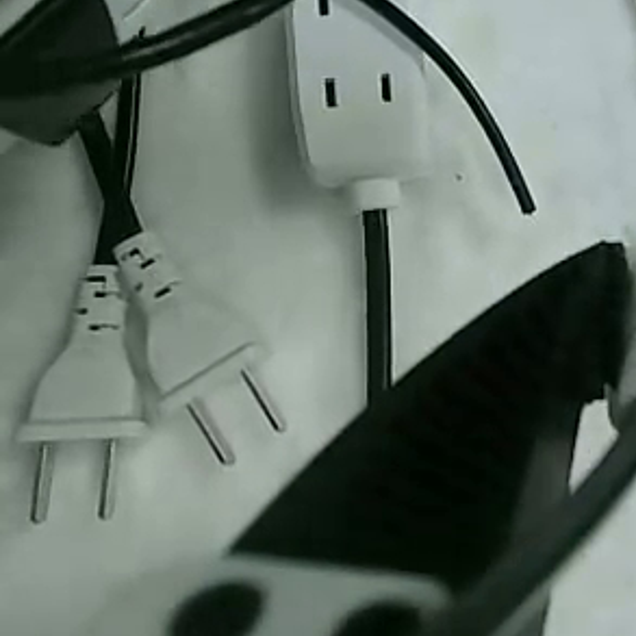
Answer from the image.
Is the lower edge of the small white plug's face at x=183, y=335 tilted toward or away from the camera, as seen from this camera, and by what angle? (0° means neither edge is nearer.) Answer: 3° toward
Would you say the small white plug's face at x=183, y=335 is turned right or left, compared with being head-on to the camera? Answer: Left
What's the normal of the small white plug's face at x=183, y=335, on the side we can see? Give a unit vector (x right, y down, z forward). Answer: [-0.11, -0.06, -0.99]
